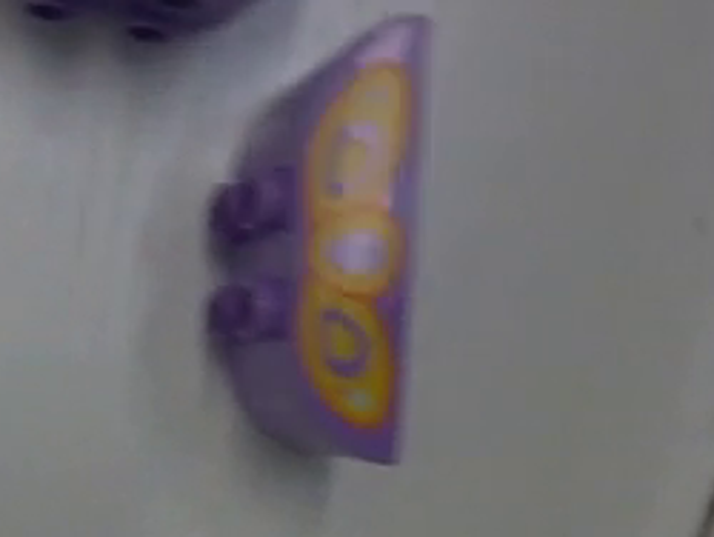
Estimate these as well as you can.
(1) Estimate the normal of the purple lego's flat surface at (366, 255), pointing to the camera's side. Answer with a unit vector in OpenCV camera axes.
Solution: [0.36, -0.10, -0.93]
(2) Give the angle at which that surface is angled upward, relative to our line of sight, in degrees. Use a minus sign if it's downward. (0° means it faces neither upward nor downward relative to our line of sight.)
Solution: 7
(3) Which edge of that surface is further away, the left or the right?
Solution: right
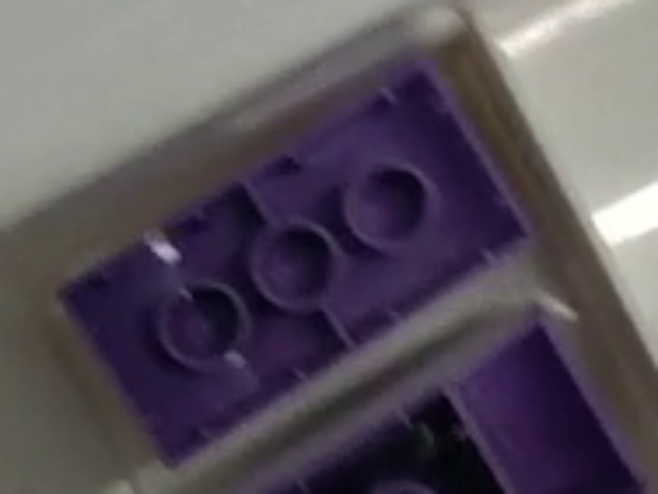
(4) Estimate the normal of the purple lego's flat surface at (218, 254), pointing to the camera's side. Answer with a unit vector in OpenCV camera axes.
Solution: [-0.06, 0.05, -1.00]
